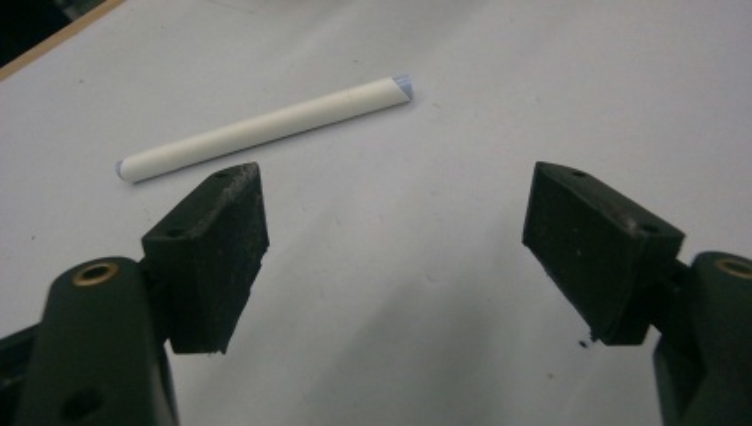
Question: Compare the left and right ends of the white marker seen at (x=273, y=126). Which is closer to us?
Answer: Right.

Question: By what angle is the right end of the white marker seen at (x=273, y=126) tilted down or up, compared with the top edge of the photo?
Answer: 17° up.

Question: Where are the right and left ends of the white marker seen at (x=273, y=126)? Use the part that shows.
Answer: (x=410, y=85) and (x=118, y=173)

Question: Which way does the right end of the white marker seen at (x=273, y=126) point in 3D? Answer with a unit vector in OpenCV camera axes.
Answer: [0.96, -0.26, -0.08]

